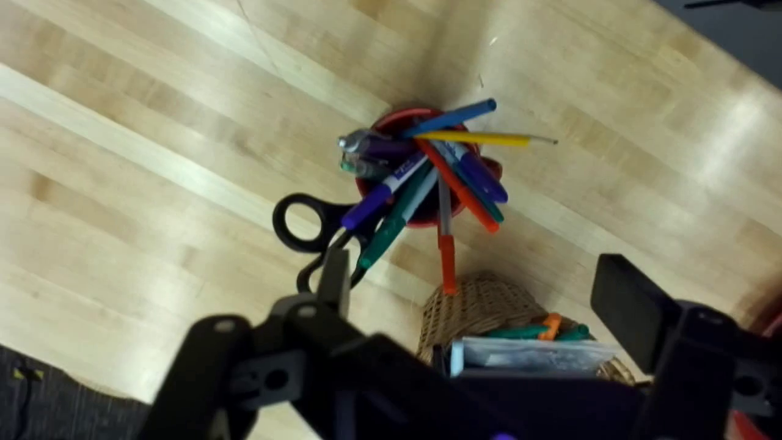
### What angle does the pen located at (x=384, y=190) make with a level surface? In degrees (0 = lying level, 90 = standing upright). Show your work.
Ends: right (x=424, y=153); left (x=344, y=227)
Axis, left to right (right, down, forward): (0.58, -0.59, 0.56)
Up: (0.01, 0.35, -0.94)
Result: 47°

